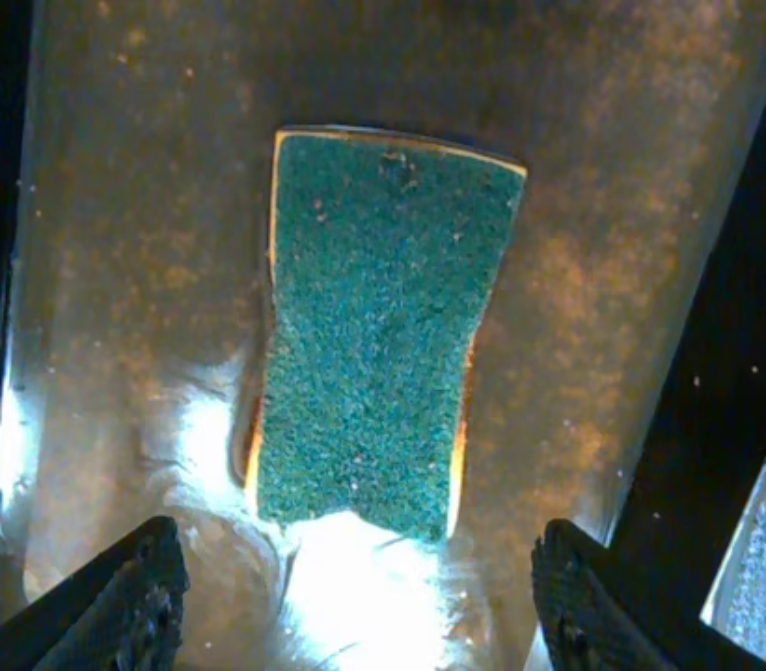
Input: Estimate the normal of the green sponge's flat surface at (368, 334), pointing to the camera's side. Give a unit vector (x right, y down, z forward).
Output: [0.03, 0.23, -0.97]
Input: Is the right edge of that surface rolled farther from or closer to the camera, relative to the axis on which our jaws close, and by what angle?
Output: 0°
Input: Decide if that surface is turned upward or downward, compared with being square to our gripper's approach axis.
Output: up
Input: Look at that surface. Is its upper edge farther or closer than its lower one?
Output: closer
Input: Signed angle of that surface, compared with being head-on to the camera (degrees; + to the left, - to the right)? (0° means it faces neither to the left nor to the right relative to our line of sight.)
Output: 0
